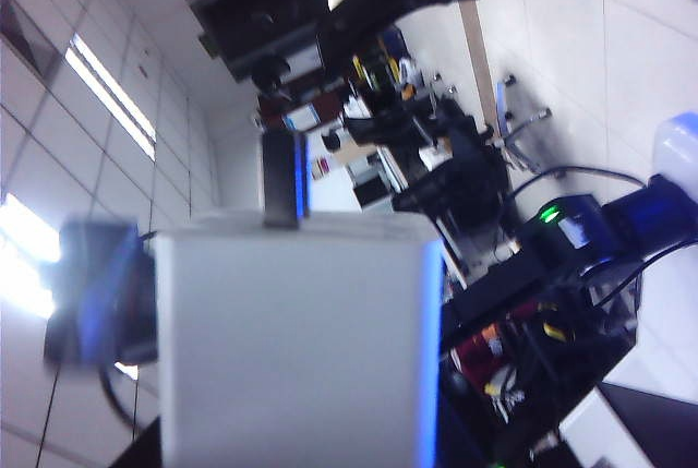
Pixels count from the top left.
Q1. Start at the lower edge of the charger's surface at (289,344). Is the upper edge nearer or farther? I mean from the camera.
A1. nearer

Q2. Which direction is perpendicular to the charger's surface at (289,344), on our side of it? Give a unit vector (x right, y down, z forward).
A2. [-0.06, 0.14, -0.99]

